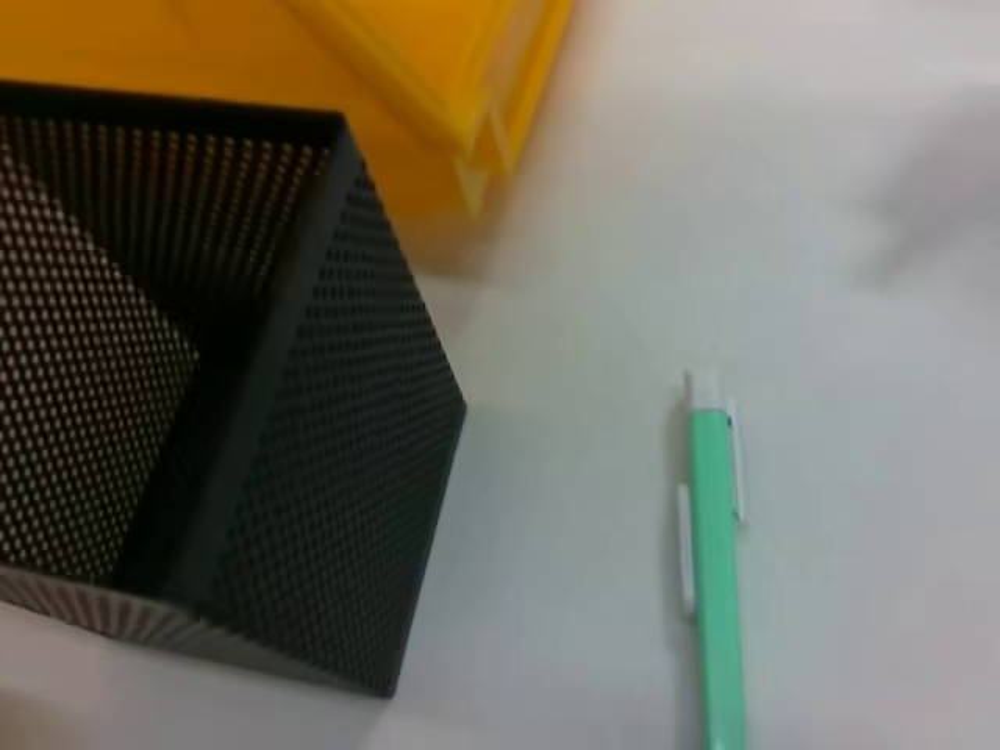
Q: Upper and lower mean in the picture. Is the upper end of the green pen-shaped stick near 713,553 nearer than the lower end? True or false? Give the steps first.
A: Ends: upper 707,371; lower 720,749
Axis, lower to upper (right, down, forward): (0.06, -0.91, 0.41)
Result: False
